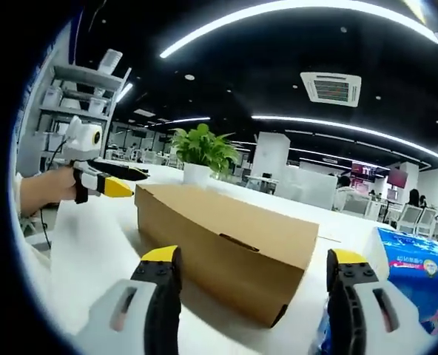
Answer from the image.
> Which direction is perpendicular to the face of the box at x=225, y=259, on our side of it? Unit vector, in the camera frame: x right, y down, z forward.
x=-0.65, y=0.01, z=-0.76
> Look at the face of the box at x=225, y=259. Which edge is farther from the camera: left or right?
The left edge.
